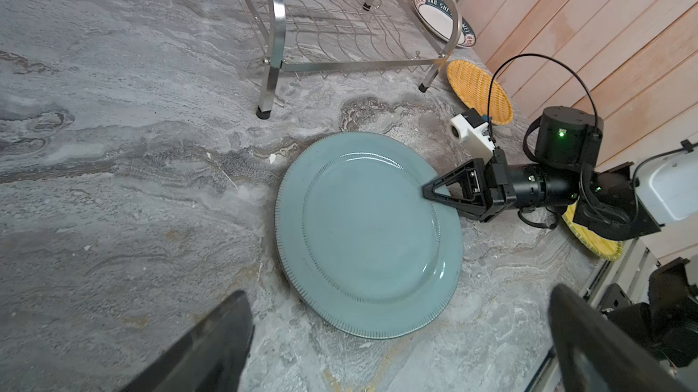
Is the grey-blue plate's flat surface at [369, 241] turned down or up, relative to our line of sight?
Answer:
up
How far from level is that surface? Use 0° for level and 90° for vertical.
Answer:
1 degree
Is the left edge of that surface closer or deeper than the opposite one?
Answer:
closer
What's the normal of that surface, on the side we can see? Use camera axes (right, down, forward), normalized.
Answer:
x=0.33, y=-0.44, z=-0.83
